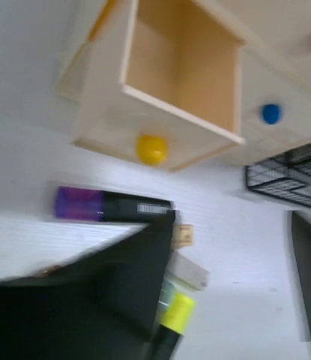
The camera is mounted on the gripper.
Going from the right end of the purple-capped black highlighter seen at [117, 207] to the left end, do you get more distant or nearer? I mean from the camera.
nearer
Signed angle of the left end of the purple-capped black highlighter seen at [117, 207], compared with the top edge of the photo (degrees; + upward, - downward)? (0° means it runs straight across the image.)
3
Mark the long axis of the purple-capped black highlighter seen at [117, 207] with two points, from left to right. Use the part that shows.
[54, 204] and [172, 209]
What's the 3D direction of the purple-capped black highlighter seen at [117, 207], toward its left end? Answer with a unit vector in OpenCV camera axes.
[-0.86, -0.11, -0.50]
